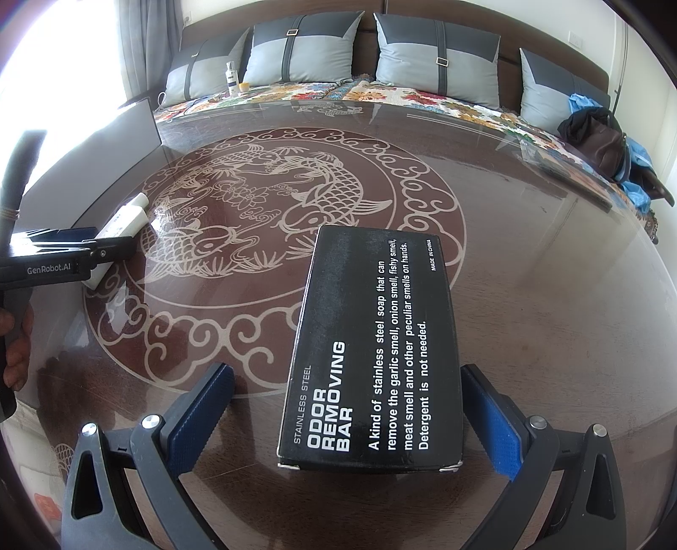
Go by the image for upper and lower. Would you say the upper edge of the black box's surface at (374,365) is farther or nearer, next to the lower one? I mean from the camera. Farther.
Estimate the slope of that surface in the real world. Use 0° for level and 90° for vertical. 4°.
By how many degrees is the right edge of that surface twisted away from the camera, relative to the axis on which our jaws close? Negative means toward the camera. 1
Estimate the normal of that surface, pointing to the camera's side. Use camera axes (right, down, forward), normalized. (0.00, -0.67, -0.74)
